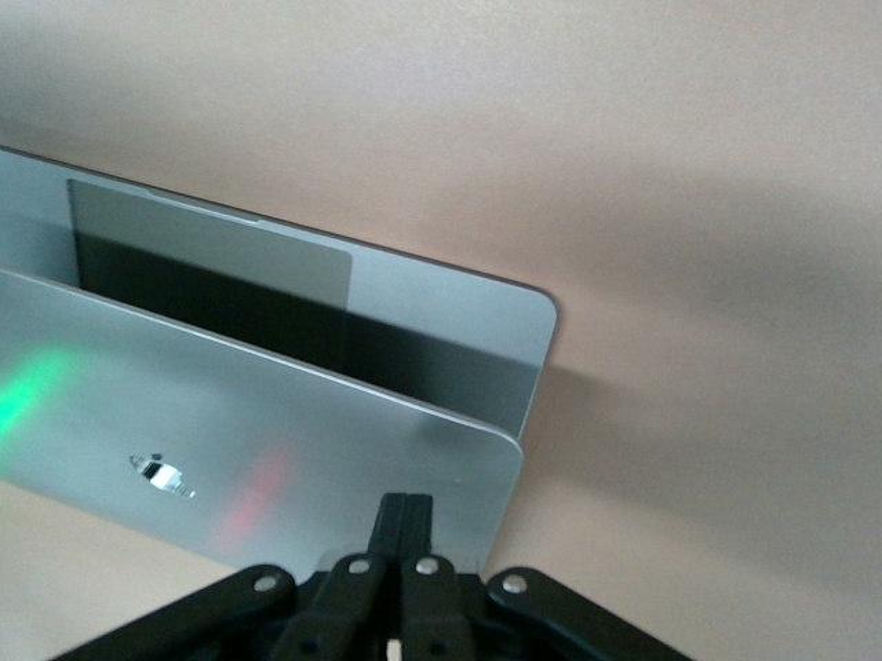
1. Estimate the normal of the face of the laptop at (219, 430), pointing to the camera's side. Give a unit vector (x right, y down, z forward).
[-0.24, 0.43, -0.87]
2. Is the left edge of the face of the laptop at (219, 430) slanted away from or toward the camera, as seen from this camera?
away from the camera
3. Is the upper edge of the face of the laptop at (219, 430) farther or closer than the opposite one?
closer
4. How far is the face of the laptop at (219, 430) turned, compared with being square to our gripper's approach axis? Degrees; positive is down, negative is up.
20
